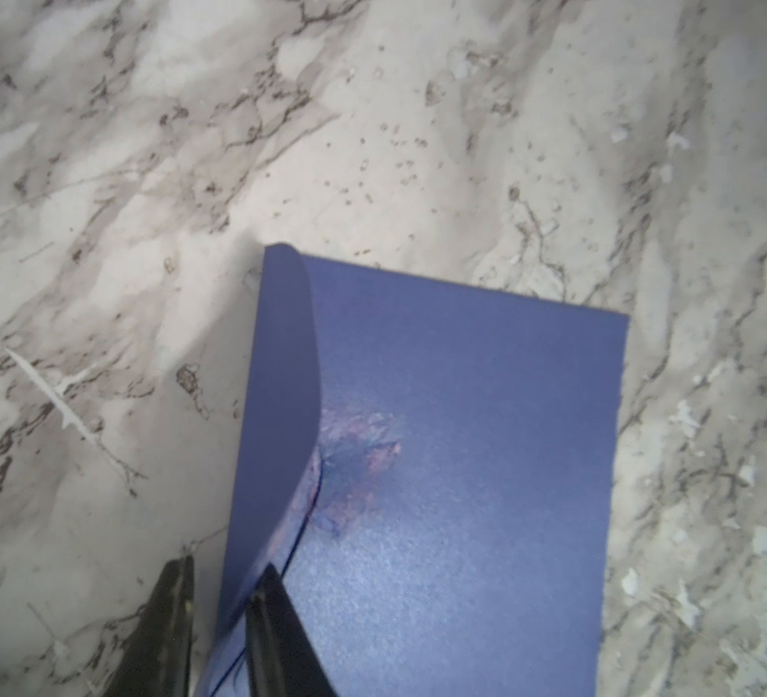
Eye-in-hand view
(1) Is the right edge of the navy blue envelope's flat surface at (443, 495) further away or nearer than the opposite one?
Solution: Further away
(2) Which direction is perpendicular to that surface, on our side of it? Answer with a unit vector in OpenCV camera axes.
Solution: [0.53, -0.09, -0.85]
